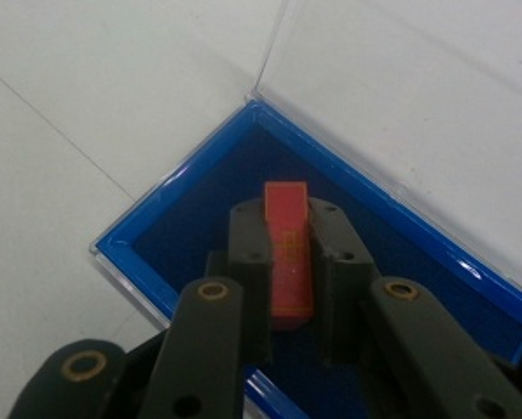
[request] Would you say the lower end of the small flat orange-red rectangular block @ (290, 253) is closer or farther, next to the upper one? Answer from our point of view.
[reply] Closer
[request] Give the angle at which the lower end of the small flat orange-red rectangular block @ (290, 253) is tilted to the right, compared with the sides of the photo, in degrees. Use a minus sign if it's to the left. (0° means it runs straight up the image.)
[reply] 3
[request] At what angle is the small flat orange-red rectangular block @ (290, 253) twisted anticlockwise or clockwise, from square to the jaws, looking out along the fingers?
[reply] Anticlockwise by 1 degree
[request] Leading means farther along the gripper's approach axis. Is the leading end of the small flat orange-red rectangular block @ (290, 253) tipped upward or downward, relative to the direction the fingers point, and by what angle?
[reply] Up by 49 degrees
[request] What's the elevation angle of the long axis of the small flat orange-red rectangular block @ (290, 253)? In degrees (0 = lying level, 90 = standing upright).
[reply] 1 degree
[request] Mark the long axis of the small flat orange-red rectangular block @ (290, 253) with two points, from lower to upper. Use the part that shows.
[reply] (294, 328) and (286, 181)
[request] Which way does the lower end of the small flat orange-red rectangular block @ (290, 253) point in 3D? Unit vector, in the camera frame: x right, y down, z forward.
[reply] [0.02, 0.92, -0.38]
